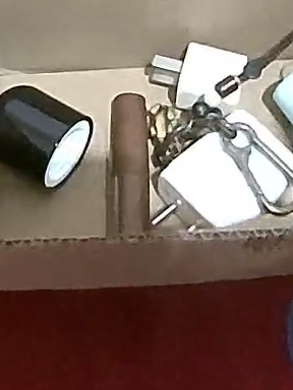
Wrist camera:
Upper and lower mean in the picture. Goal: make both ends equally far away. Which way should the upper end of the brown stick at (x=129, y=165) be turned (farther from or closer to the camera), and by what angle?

turn it 24° closer to the camera

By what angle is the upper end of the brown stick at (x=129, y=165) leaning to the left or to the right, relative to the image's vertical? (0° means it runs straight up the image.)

1° to the left

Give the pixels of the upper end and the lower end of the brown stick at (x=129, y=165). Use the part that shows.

(x=128, y=93) and (x=130, y=236)

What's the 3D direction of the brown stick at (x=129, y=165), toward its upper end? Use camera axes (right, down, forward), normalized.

x=-0.02, y=-0.94, z=0.35

